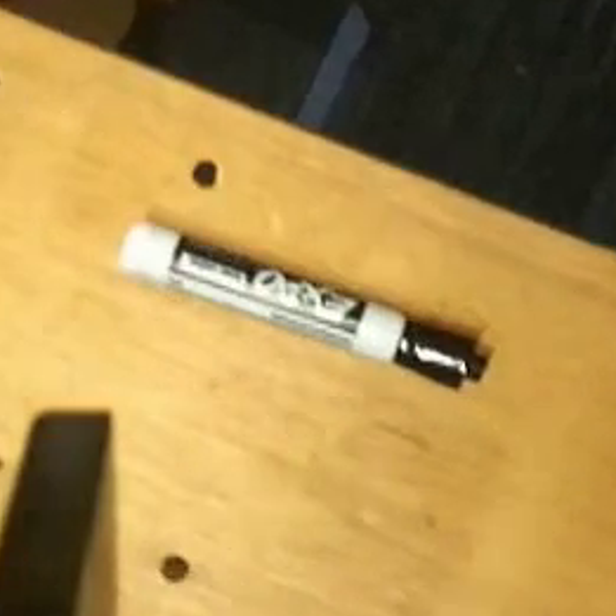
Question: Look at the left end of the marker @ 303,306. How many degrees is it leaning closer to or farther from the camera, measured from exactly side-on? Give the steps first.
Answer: Ends: left 123,243; right 485,369
Axis, right to left (right, down, forward): (-0.94, -0.33, 0.04)
Result: farther by 3 degrees

